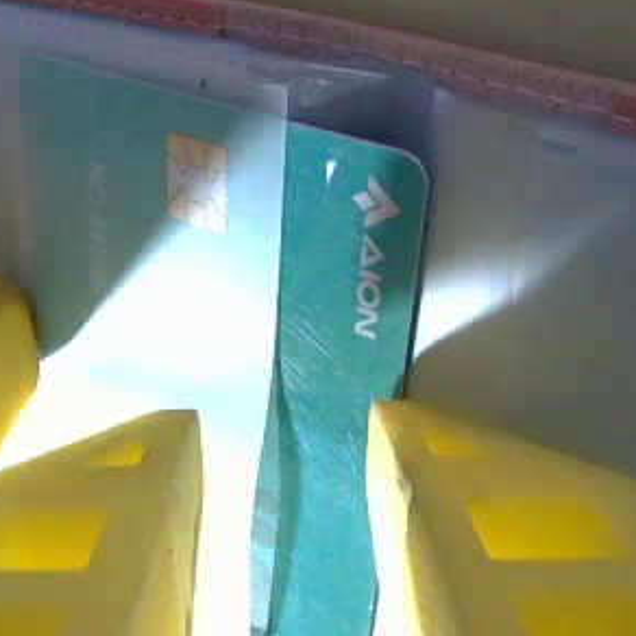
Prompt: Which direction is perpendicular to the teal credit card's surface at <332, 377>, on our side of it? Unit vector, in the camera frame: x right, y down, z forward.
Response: [-0.40, 0.50, -0.76]

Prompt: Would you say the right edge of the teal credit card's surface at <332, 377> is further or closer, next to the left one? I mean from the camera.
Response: closer

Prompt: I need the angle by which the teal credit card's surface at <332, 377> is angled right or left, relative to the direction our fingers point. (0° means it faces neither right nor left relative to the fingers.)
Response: 27° left

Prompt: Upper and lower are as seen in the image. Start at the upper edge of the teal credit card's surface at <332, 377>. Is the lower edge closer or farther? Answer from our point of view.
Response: farther

